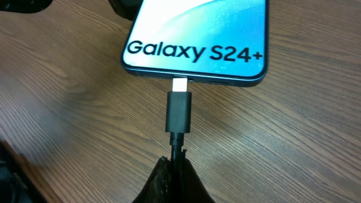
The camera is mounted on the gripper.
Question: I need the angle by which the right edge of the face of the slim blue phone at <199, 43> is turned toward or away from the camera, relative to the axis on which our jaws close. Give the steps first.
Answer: Normal (right, down, forward): x=-0.11, y=-0.32, z=-0.94
Line between the fingertips: x=1.00, y=0.01, z=0.00
Result: 7 deg toward

